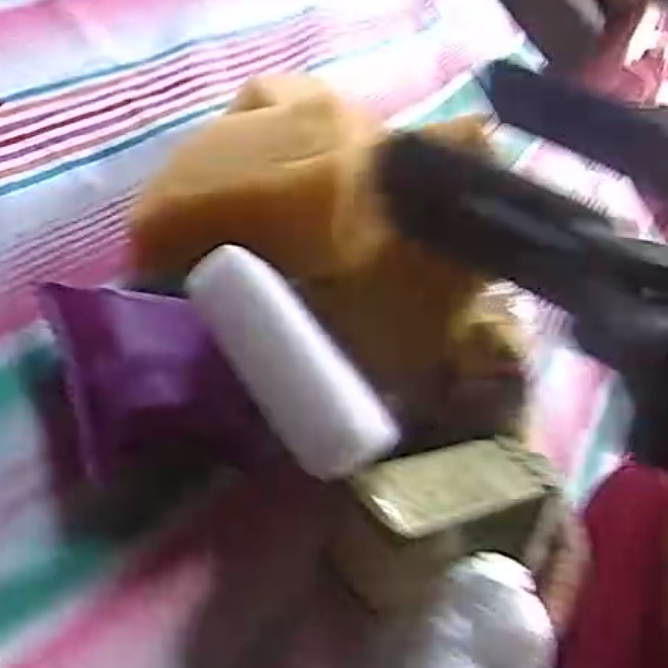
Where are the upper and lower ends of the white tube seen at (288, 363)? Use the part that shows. (203, 258) and (367, 472)
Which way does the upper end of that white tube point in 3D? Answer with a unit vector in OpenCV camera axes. x=-0.66, y=-0.75, z=0.03
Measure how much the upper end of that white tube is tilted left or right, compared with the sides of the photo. Left by 38°
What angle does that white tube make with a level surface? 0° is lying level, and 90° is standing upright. 5°
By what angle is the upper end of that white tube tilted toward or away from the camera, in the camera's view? Away by 3°
